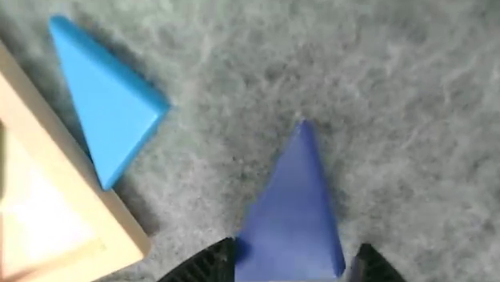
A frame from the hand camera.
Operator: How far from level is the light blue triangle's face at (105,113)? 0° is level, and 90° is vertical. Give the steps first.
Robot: Normal (right, down, forward): (-0.08, 0.36, -0.93)
Up: (-0.05, 0.36, -0.93)
Result: 2 degrees
